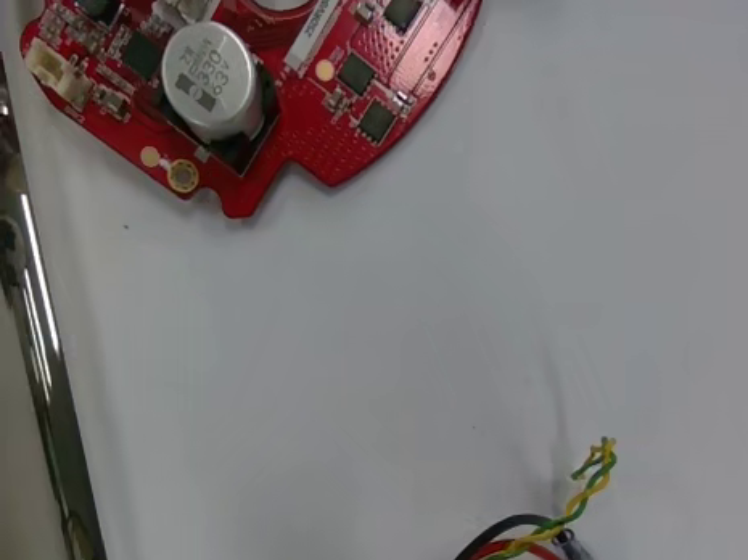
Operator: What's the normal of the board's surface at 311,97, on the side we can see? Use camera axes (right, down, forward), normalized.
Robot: [0.03, -0.06, -1.00]
